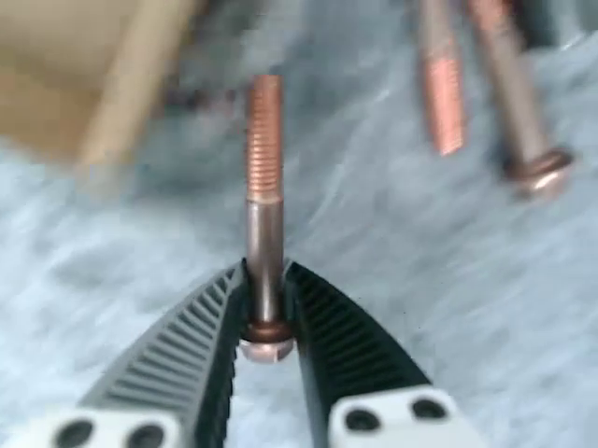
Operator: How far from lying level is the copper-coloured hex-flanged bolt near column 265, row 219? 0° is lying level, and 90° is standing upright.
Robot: 22 degrees.
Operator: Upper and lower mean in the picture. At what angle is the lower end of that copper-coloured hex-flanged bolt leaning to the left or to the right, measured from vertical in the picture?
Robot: 0 degrees.
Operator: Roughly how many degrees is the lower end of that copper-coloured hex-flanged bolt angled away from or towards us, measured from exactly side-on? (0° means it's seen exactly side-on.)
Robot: 3 degrees away.
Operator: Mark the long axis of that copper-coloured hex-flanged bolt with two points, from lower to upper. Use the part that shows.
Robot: column 266, row 361 and column 264, row 75
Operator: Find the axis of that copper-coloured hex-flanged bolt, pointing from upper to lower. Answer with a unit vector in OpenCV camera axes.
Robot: x=0.00, y=1.00, z=0.06
